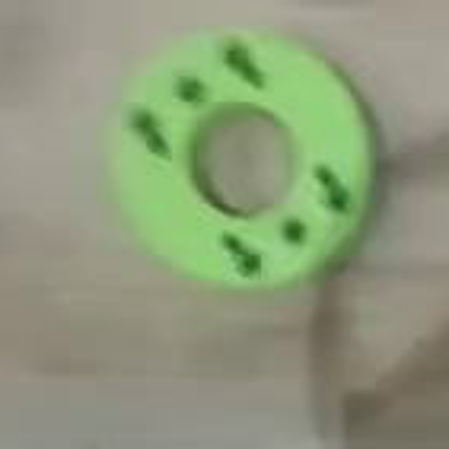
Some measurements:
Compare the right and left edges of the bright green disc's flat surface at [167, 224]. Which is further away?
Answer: the left edge
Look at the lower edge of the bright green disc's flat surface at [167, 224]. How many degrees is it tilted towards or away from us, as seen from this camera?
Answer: 2 degrees towards us
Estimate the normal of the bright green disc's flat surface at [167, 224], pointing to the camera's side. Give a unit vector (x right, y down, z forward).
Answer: [-0.19, -0.04, -0.98]
